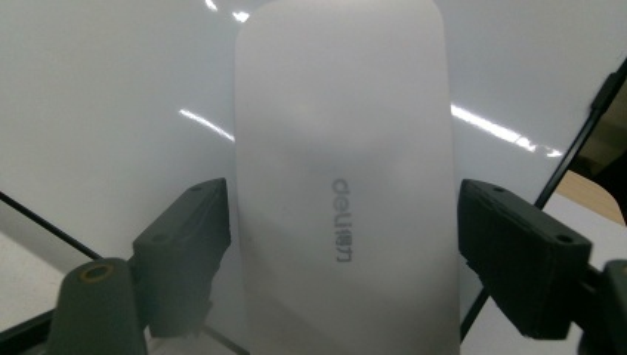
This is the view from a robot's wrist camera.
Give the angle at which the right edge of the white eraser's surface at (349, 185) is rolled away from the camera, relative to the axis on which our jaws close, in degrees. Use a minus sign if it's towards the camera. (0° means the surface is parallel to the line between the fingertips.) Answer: -4
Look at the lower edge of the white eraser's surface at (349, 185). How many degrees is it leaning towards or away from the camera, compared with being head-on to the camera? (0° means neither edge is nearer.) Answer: Towards by 3 deg
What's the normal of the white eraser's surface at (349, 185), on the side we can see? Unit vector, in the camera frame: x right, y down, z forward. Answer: x=-0.07, y=-0.08, z=-0.99
